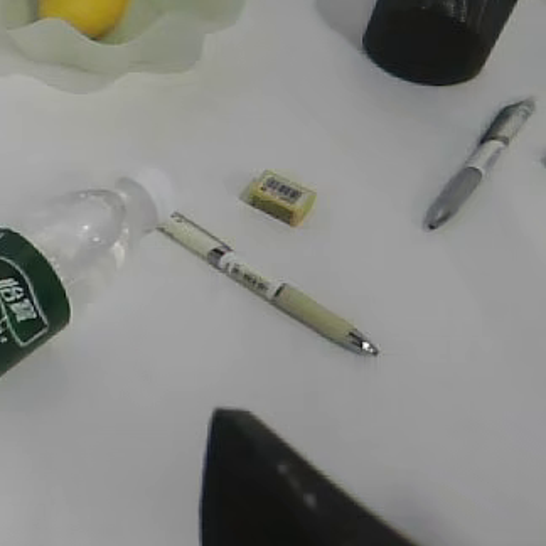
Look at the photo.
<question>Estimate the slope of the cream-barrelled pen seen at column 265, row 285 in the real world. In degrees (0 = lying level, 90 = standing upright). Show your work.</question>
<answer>Ends: right column 376, row 356; left column 164, row 221
Axis, left to right (right, down, forward): (0.82, 0.54, -0.21)
Up: (0.23, -0.63, -0.75)
Result: 0 degrees</answer>
